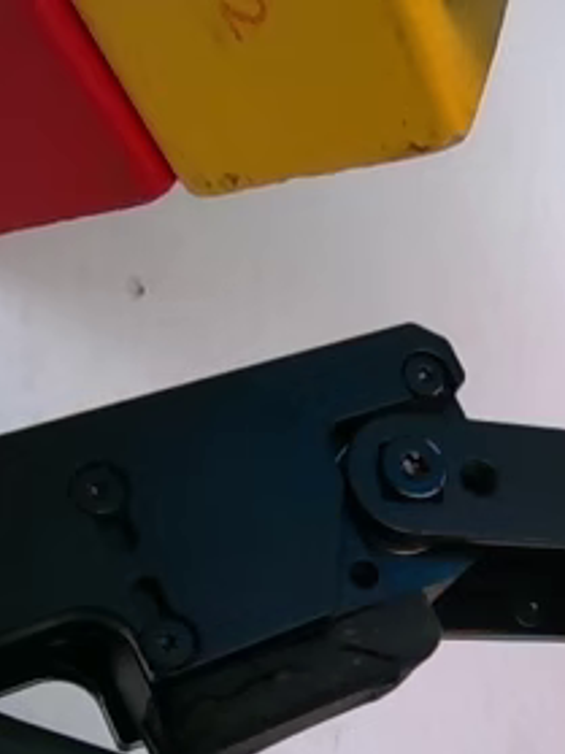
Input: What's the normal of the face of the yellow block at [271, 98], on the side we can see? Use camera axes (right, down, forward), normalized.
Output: x=-0.25, y=0.73, z=-0.64
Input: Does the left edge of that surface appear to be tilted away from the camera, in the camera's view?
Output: yes
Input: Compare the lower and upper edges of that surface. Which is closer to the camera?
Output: upper
